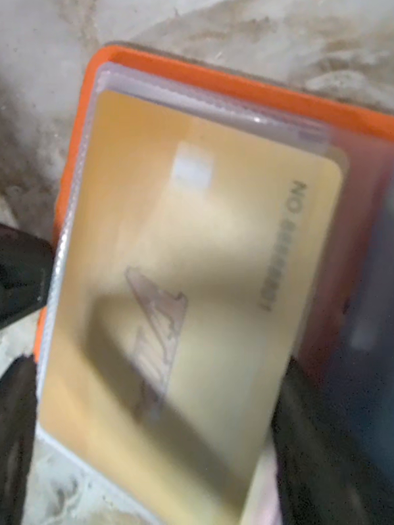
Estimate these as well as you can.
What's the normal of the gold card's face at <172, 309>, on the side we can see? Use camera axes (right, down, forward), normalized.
x=-0.35, y=0.30, z=-0.89
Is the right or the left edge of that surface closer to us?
Right
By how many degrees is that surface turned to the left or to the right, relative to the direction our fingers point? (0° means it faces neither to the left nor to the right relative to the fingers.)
Left by 28°
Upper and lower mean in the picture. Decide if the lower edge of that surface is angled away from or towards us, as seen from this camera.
Away
